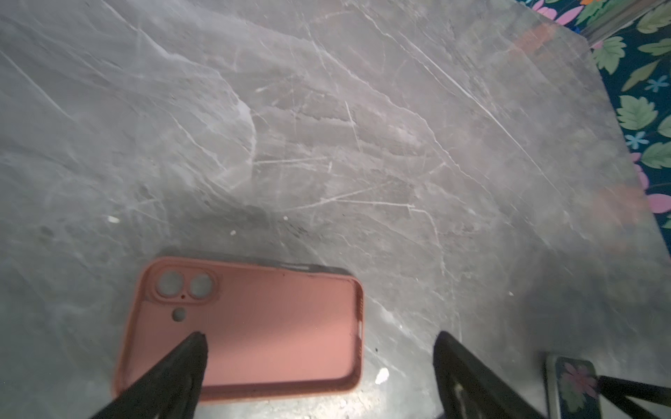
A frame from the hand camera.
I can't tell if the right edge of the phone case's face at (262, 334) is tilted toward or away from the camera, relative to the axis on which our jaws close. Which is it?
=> away
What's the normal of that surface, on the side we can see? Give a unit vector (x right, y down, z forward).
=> (0.41, -0.26, -0.87)
